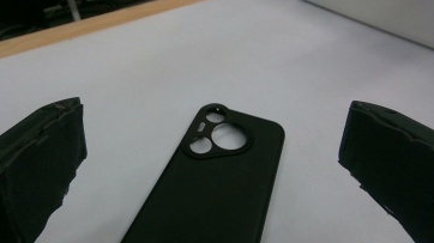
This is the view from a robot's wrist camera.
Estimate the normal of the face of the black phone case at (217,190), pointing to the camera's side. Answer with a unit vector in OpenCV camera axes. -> (0.07, -0.67, -0.73)
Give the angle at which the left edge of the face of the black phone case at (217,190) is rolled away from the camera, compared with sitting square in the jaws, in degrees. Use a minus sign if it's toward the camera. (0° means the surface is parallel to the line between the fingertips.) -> 1
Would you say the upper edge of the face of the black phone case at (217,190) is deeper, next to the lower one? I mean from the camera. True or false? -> true
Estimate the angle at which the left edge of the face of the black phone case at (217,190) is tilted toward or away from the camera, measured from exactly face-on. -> toward by 5°
